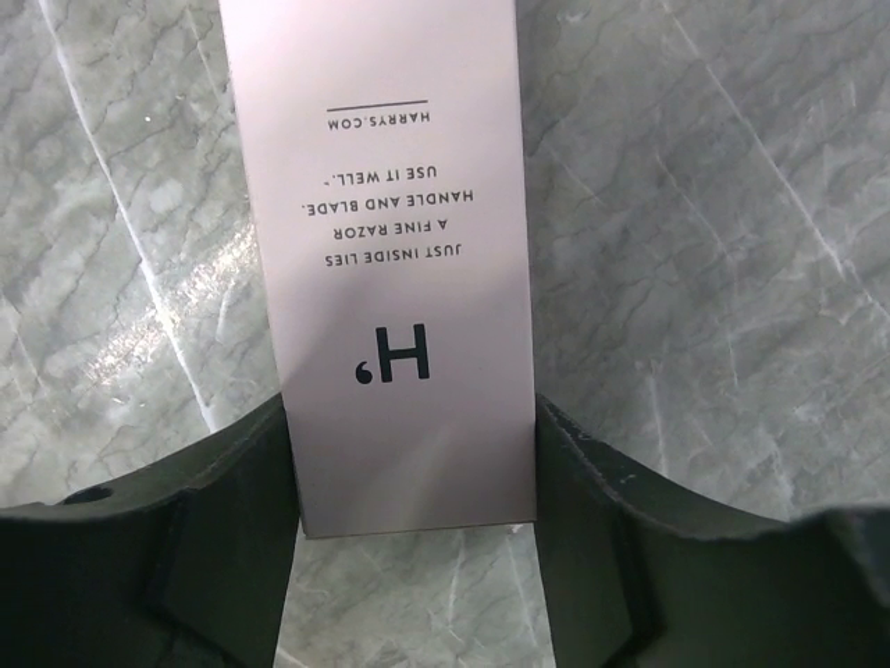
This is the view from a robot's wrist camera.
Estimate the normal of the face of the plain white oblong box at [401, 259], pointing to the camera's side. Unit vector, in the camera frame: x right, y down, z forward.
(0.02, 0.20, -0.98)
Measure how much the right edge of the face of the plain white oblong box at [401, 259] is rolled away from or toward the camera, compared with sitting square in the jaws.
1 degree away from the camera
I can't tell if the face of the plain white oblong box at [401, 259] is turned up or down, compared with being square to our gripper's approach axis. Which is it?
up
